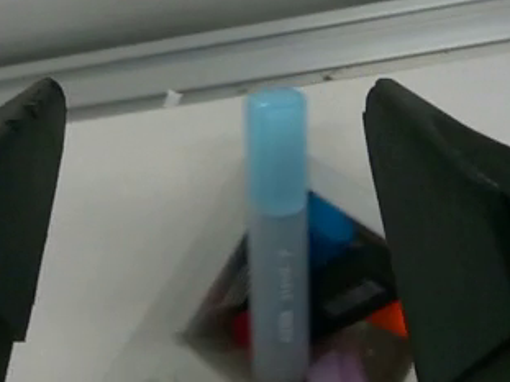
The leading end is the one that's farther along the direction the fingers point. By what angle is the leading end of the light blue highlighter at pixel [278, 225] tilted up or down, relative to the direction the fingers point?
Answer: 43° up
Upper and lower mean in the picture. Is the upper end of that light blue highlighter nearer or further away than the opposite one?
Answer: Nearer
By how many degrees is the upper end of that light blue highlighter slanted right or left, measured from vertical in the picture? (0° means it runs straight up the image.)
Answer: 2° left
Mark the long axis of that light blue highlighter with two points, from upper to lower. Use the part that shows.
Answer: [274, 89] and [282, 381]
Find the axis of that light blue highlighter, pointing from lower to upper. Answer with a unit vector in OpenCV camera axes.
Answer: (-0.02, -0.95, -0.31)
